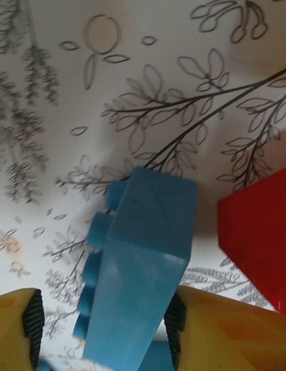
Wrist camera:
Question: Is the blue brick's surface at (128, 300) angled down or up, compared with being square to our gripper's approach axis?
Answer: down

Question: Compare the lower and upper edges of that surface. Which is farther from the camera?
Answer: lower

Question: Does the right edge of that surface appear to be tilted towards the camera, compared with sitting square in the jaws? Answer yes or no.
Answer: yes

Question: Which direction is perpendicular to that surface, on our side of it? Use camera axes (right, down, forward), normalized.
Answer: [-0.16, 0.54, -0.82]

